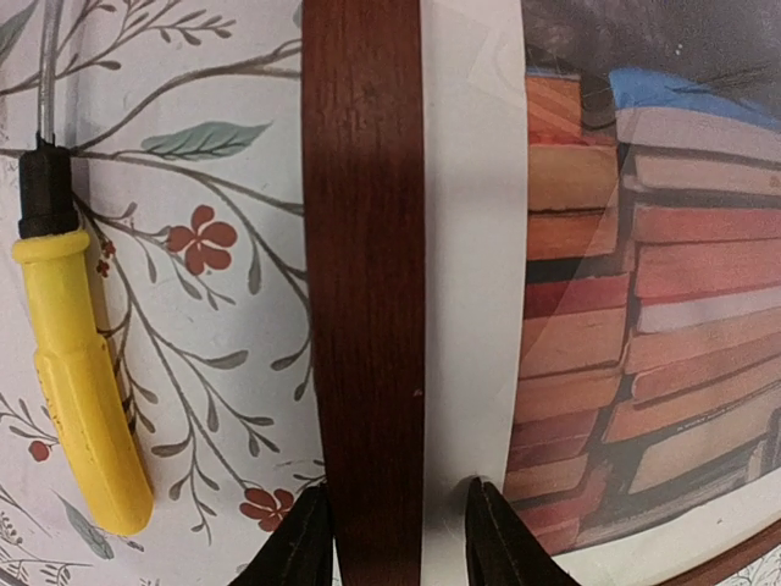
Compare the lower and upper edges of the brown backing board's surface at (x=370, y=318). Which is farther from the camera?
the lower edge
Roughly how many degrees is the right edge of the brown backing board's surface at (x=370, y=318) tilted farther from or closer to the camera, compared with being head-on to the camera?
4° farther from the camera
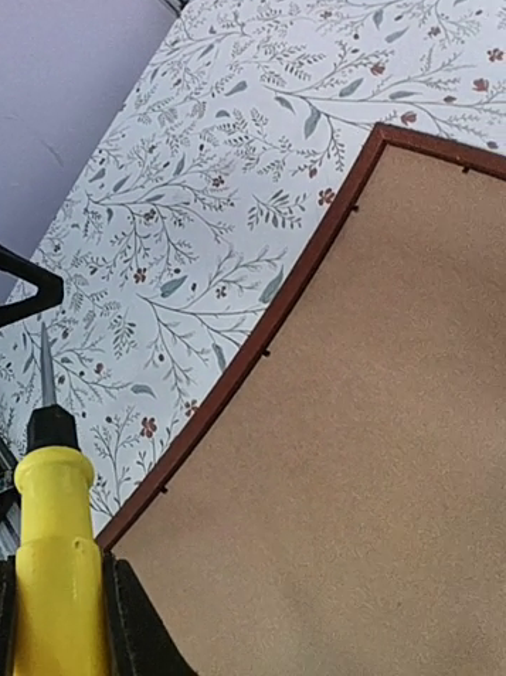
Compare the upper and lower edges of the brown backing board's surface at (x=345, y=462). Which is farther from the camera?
the upper edge
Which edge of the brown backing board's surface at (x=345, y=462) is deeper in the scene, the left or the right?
the left edge
